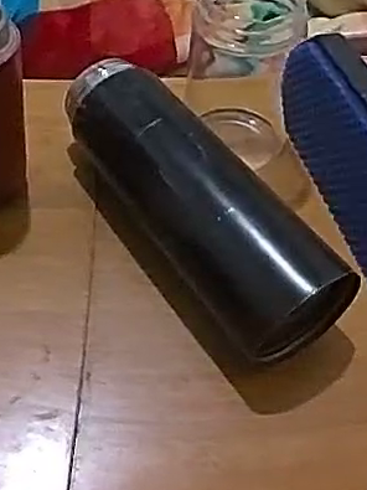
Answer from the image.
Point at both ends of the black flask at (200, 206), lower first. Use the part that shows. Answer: (317, 337) and (84, 70)
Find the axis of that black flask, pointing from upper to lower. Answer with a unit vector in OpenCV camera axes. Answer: (0.54, 0.68, -0.50)
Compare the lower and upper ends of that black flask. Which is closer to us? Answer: Lower.
